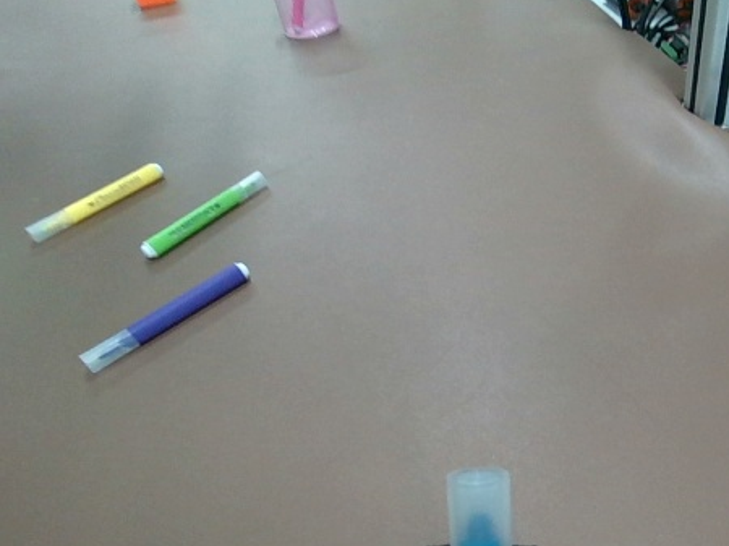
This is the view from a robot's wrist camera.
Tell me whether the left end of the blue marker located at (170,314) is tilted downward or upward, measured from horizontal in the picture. down
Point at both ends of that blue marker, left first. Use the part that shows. (86,365) and (247,268)
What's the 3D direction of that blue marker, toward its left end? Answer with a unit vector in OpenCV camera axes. [-0.77, 0.53, -0.36]
